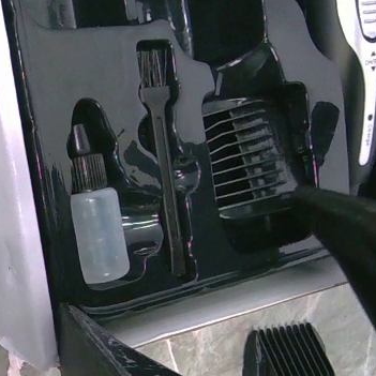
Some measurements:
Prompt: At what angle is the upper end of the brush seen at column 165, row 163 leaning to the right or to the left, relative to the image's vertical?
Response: 8 deg left

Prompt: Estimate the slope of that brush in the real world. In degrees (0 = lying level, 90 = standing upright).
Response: 1 deg

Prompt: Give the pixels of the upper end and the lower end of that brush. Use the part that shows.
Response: column 148, row 43 and column 180, row 275

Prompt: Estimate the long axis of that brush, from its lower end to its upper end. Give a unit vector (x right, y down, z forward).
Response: x=-0.15, y=-0.99, z=-0.03

